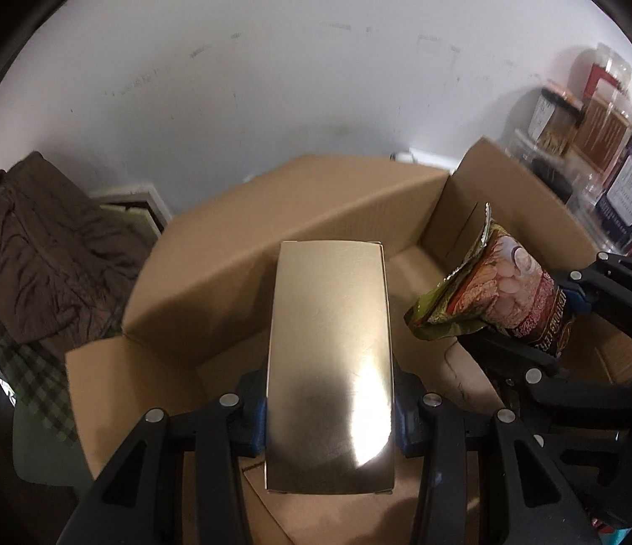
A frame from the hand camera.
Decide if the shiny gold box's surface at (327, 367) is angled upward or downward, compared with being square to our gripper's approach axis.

Up.

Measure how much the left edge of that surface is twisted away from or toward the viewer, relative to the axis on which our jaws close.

0°.

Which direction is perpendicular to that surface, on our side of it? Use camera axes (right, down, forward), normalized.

x=-0.03, y=-0.47, z=-0.88

